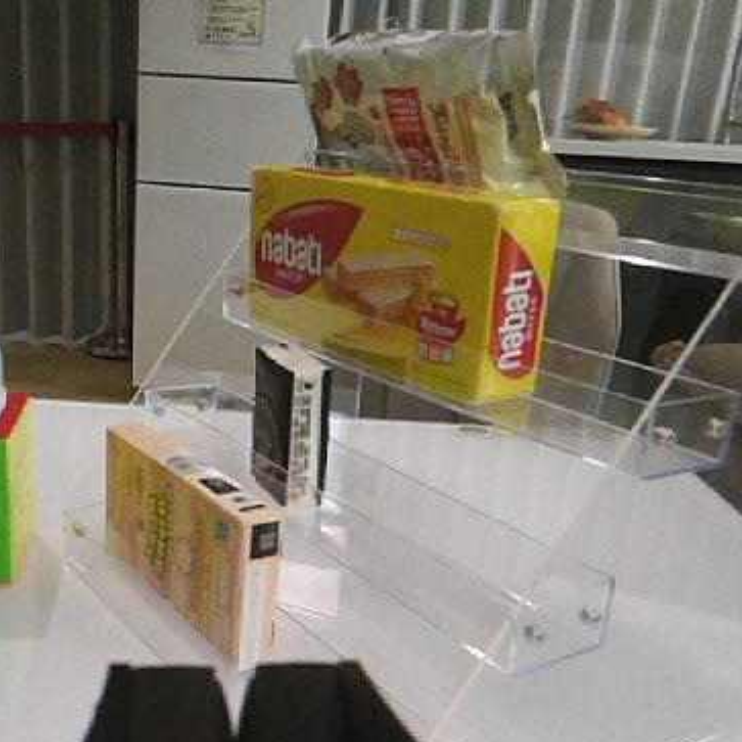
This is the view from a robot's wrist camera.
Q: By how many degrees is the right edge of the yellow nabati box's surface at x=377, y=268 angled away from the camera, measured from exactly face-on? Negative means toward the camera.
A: -50
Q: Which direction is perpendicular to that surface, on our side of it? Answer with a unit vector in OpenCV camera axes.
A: x=-0.76, y=0.11, z=-0.64
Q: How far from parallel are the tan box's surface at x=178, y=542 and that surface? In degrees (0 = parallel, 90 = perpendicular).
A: 2°
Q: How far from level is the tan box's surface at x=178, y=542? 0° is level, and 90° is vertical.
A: 89°
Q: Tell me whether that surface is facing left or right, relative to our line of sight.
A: left
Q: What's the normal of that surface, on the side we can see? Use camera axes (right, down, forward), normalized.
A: x=-0.77, y=0.07, z=-0.64
